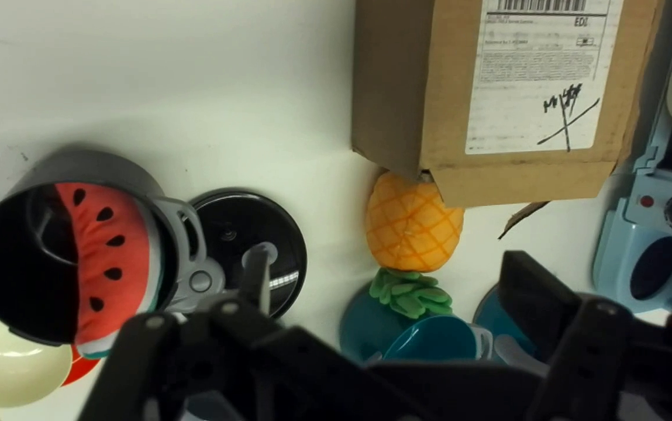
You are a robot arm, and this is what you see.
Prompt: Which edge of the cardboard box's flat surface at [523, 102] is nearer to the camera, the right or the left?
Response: left

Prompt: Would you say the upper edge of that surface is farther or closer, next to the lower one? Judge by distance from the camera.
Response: closer

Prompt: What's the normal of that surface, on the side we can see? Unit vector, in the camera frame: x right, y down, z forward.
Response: x=0.31, y=0.32, z=-0.90

